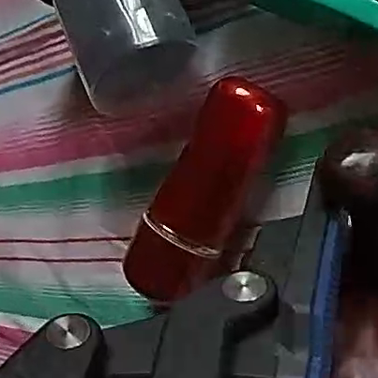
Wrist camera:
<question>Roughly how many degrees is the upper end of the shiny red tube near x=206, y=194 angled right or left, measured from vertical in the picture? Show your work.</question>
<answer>Ends: upper x=261, y=87; lower x=153, y=301
Result: Right by 27 degrees</answer>
